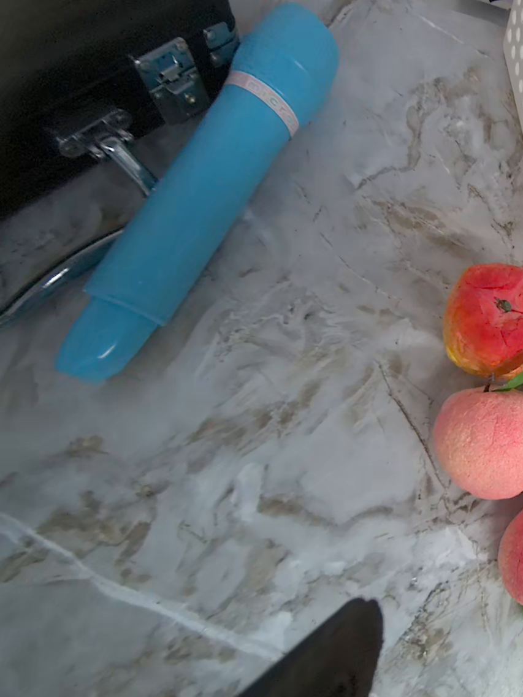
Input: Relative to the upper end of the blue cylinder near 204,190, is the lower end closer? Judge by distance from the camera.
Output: yes
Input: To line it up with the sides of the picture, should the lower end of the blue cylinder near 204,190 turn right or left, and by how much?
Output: turn it right by 34 deg
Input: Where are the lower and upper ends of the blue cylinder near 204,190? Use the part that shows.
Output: 79,378 and 318,19
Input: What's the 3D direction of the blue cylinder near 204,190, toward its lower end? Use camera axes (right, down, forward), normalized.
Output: [-0.43, 0.90, -0.09]
